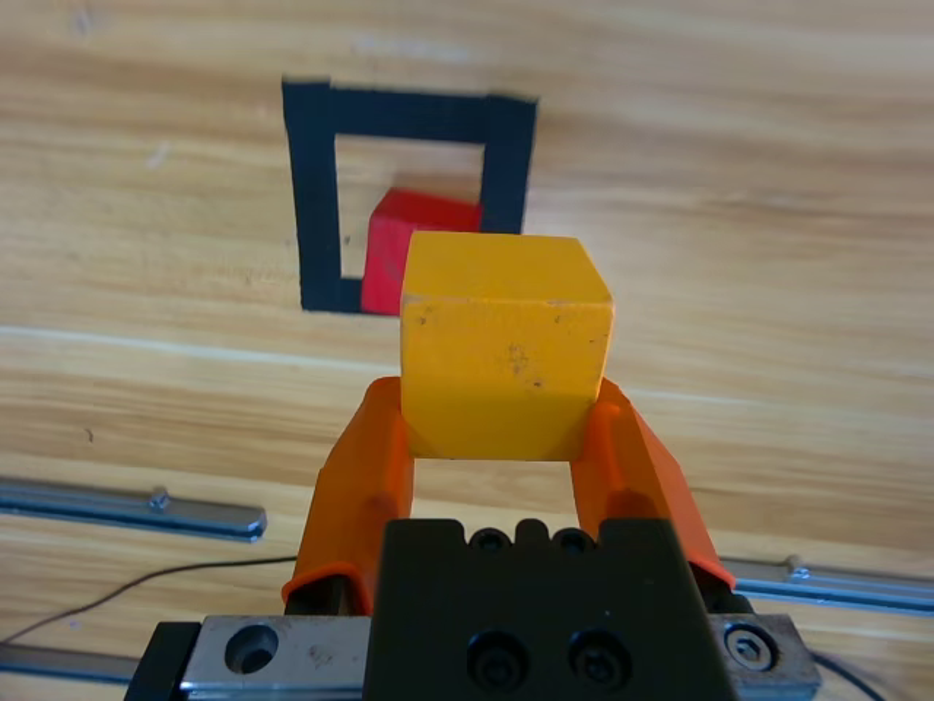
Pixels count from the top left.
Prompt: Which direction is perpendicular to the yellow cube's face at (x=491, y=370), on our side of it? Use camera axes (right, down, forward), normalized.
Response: (0.02, 0.51, -0.86)

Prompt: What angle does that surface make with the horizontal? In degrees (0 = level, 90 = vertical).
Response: 6 degrees

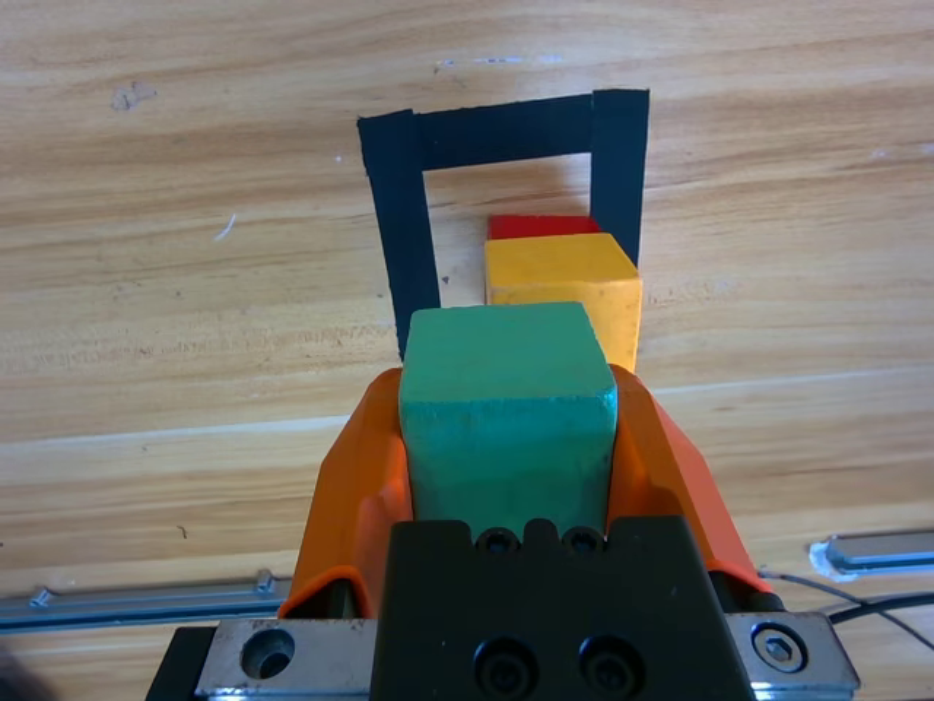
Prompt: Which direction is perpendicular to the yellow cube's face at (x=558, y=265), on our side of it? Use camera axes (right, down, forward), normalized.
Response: (-0.07, -0.85, -0.51)

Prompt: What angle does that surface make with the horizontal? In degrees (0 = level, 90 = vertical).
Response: 89 degrees

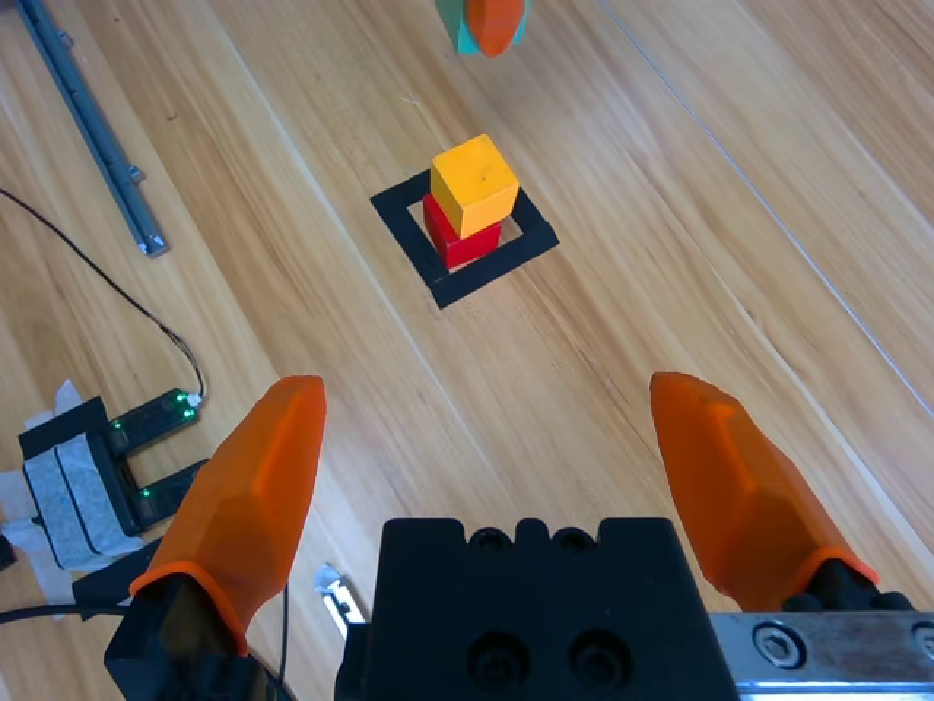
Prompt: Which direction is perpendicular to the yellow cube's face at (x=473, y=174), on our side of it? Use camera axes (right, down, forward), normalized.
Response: (0.05, -0.28, -0.96)

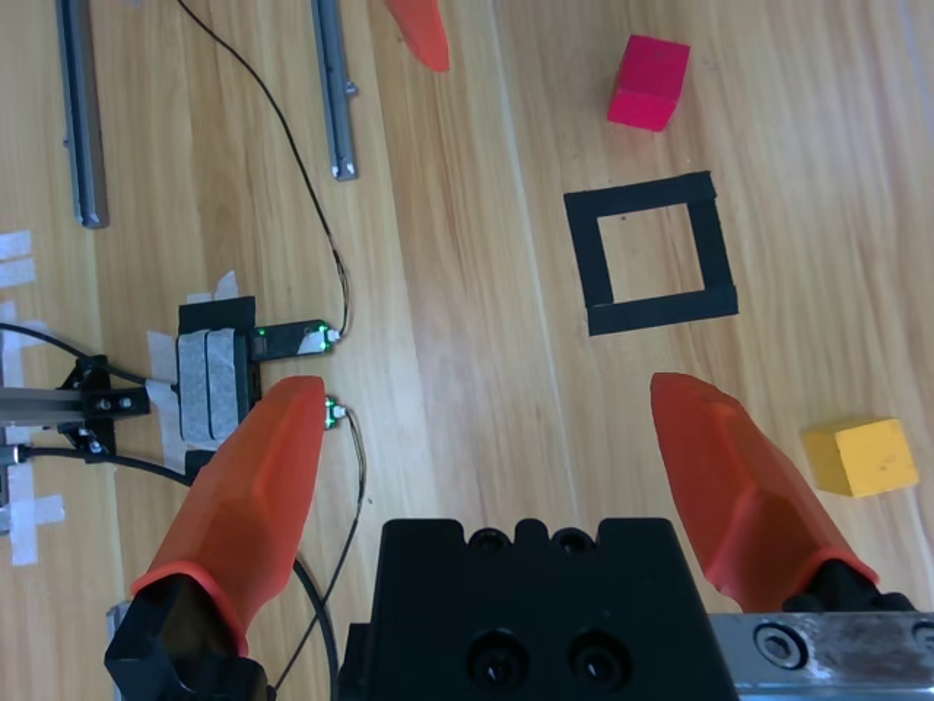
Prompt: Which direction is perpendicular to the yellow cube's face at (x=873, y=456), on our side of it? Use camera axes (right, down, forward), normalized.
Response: (-0.06, -0.10, -0.99)

